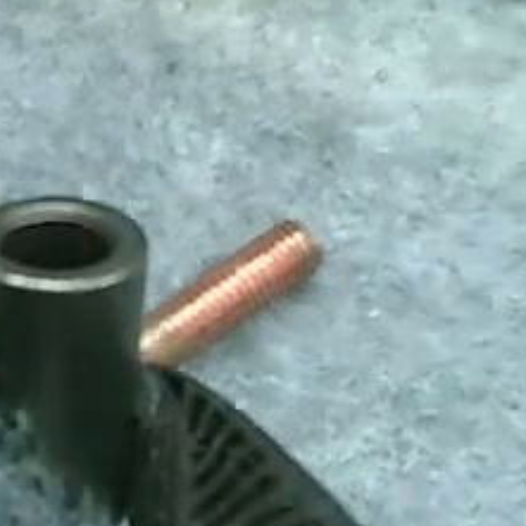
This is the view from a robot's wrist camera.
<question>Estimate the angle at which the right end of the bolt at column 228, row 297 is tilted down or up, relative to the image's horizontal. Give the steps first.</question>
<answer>Ends: right column 311, row 234; left column 144, row 359
Result: up by 37 degrees</answer>
